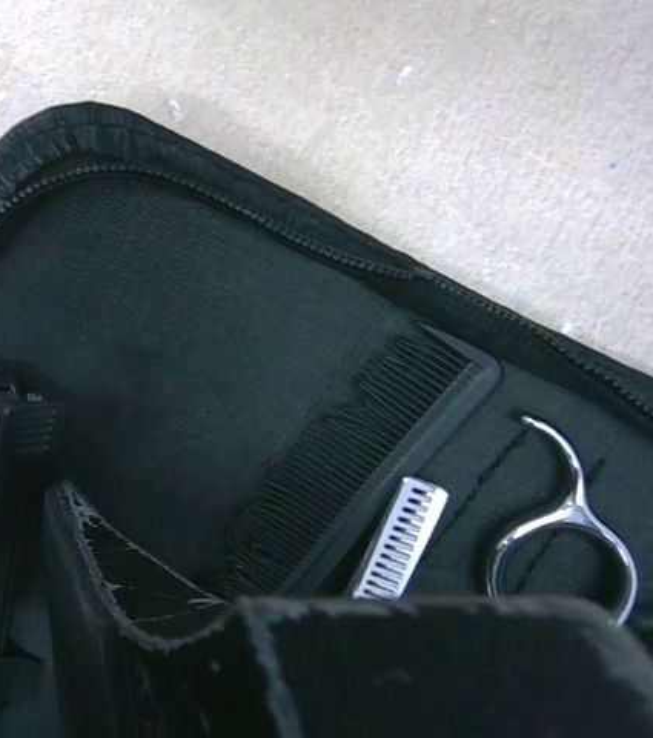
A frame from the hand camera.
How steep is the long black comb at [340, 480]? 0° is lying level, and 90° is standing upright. 0°
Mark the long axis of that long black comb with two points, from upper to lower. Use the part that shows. [464, 340] and [225, 608]
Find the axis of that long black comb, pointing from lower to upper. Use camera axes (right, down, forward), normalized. [0.60, -0.80, -0.02]
